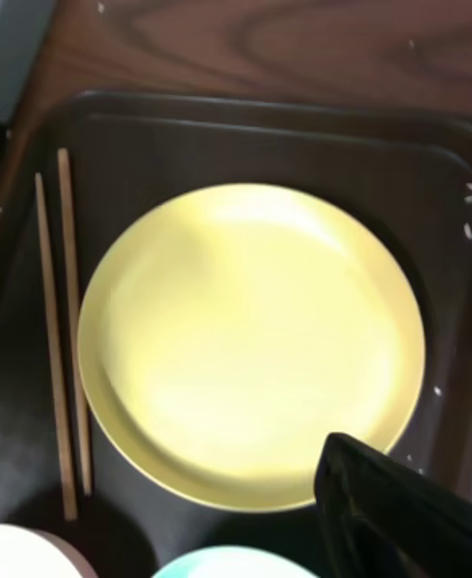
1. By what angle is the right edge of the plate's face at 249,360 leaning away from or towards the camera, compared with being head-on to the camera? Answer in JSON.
{"direction": "towards", "degrees": 3}
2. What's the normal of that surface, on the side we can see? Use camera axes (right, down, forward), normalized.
(-0.07, -0.23, -0.97)
